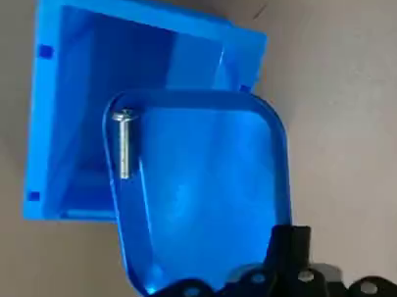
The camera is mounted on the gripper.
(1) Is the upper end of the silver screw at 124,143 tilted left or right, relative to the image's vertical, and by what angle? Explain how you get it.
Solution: Ends: upper 123,109; lower 124,179
Result: 1 degree left
